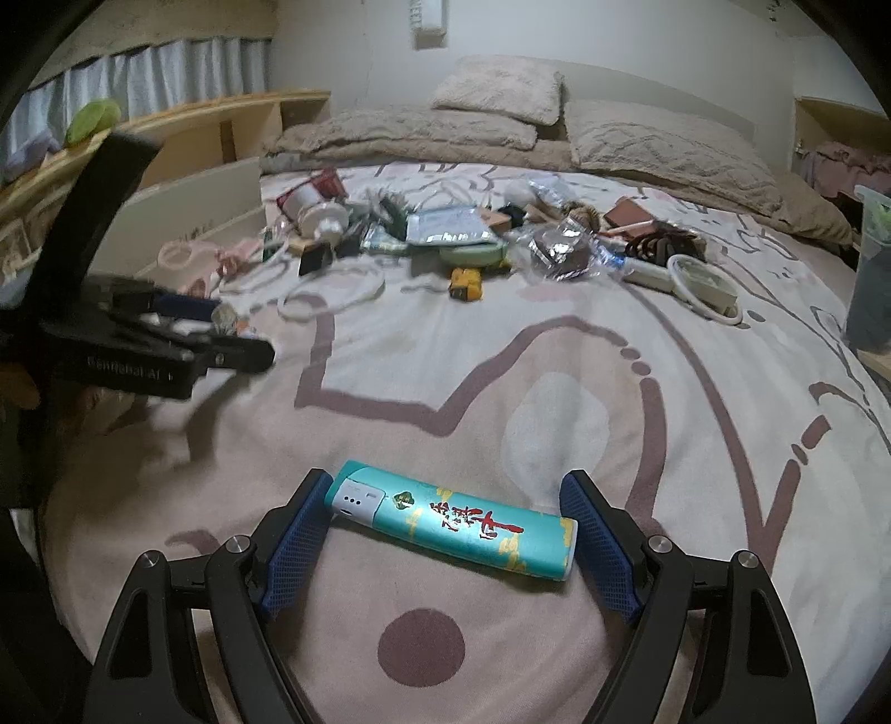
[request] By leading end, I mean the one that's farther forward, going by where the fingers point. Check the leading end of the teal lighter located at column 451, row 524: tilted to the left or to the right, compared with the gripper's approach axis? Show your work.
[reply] Ends: left column 332, row 480; right column 574, row 556
Axis, right to left (right, down, forward): (-0.93, -0.20, 0.30)
Fingers: (0.01, -0.19, 0.98)
Result: left
